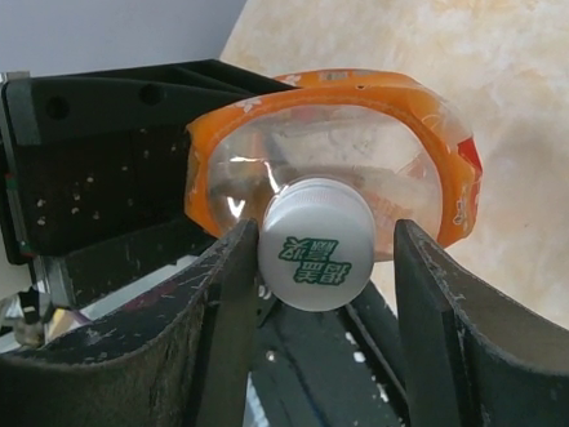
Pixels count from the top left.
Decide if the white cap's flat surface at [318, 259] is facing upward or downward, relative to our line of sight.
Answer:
Down
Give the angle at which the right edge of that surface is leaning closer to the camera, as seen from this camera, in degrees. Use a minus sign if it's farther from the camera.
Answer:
3
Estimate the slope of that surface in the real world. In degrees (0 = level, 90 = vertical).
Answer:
58 degrees
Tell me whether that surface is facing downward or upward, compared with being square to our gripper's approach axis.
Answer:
Up
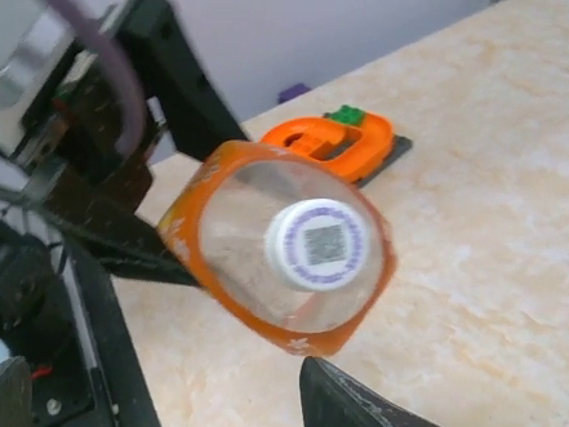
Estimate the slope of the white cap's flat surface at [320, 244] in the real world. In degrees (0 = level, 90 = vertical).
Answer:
51 degrees
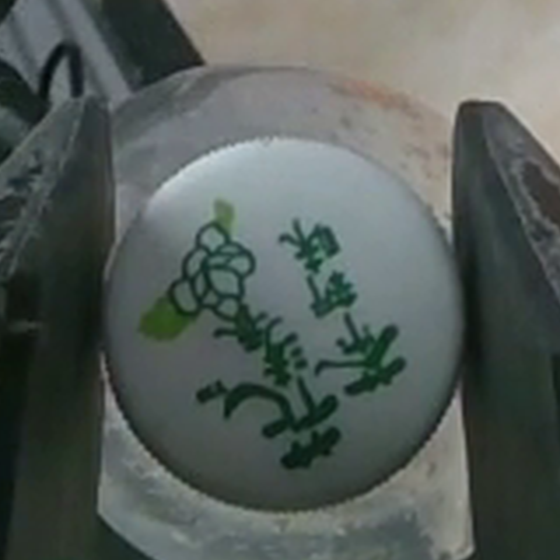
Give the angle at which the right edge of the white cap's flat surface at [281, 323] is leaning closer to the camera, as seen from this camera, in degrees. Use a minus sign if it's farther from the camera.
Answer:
0
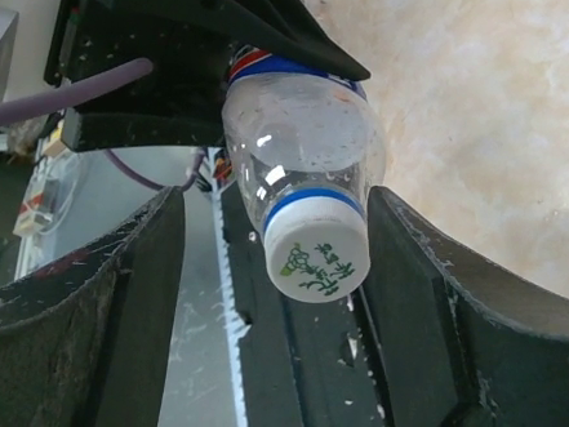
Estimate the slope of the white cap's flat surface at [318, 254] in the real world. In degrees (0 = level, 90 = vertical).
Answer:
71 degrees
